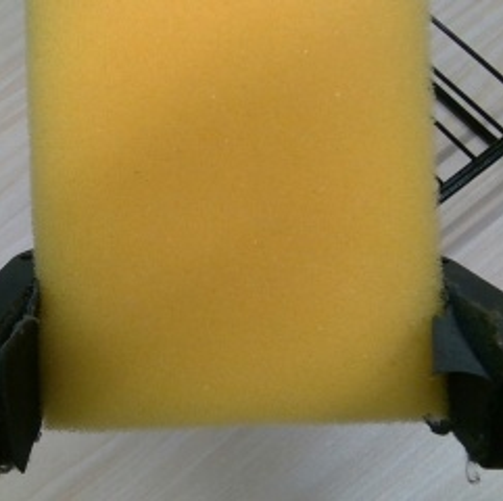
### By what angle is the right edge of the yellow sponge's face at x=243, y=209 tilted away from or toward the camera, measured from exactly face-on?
Away by 5 deg

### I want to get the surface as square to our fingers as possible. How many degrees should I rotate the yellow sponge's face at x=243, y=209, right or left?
Turn it right by 2 deg

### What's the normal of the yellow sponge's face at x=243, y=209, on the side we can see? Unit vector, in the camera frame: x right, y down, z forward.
[0.11, -0.03, -0.99]

